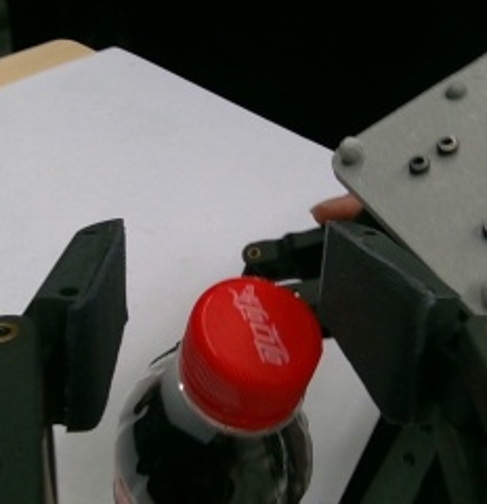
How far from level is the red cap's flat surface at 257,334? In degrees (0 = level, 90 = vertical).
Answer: 3 degrees.
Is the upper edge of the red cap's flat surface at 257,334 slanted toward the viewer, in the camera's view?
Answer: No.
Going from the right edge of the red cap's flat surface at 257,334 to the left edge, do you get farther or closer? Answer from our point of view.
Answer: Closer.
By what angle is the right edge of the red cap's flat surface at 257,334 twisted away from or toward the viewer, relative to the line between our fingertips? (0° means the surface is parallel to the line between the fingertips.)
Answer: Away by 10 degrees.
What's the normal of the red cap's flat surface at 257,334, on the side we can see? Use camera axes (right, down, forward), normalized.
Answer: x=0.25, y=-0.64, z=-0.73
